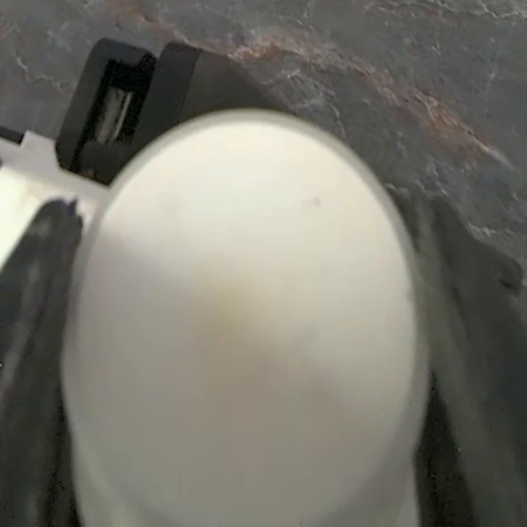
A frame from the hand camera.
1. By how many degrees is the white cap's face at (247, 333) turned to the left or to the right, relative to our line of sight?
To the right by 1 degree
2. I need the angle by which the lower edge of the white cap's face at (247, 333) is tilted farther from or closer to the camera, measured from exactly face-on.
0 degrees
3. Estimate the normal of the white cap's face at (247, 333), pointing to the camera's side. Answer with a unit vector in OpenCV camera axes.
x=0.03, y=-0.06, z=-1.00
